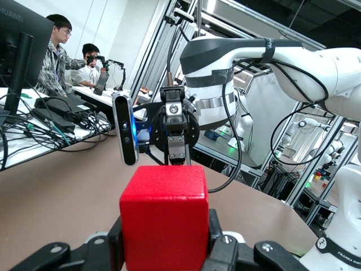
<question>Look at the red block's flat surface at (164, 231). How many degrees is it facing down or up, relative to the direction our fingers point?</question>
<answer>6 deg down.</answer>
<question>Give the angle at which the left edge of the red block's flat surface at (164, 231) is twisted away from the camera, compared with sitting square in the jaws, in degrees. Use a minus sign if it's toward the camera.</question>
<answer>2</answer>
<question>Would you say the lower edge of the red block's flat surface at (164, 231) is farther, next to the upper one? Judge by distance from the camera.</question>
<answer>Yes.</answer>
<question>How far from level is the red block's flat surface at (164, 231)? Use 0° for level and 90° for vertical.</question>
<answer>89 deg.</answer>
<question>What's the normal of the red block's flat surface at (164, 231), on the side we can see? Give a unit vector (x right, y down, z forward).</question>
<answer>x=-0.04, y=0.18, z=-0.98</answer>
